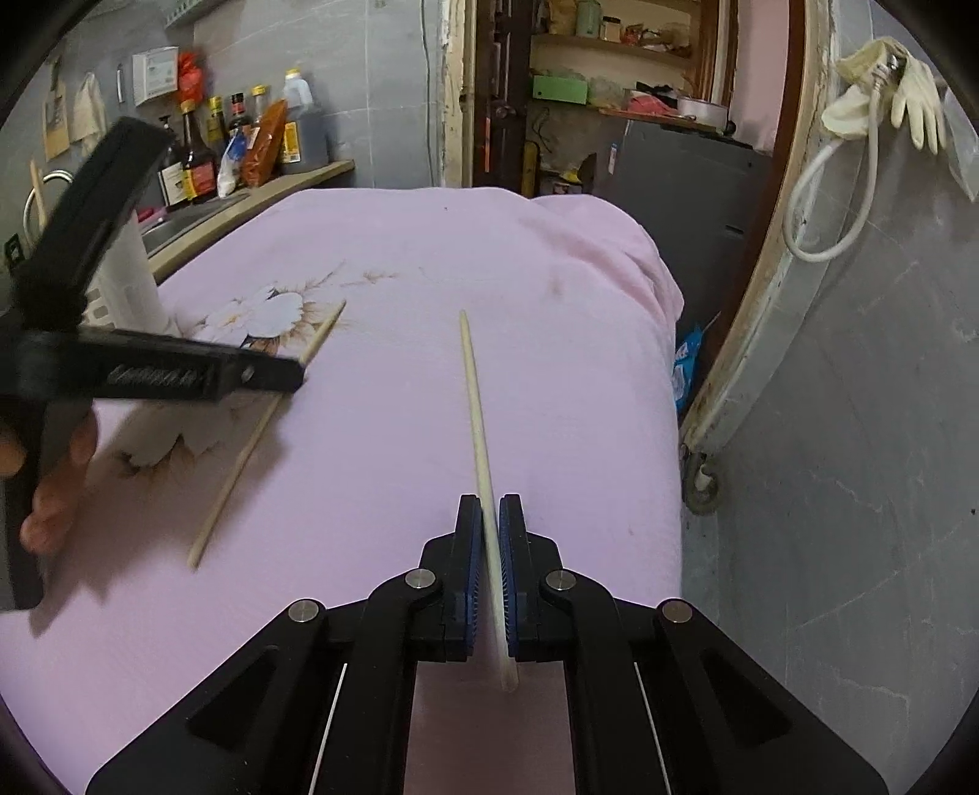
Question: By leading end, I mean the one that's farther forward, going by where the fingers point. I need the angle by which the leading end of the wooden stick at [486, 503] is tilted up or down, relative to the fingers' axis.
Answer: Up by 31 degrees.

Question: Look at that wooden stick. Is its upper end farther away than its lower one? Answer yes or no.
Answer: Yes.

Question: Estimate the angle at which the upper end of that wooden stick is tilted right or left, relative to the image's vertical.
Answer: Left by 7 degrees.

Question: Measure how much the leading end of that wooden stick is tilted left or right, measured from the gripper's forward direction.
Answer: Left by 7 degrees.

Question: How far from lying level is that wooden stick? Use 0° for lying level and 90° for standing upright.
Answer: 3 degrees.

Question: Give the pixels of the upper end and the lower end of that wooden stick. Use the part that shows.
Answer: [464, 310] and [509, 692]

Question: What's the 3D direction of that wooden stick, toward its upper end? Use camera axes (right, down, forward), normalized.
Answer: (-0.11, -0.69, 0.71)

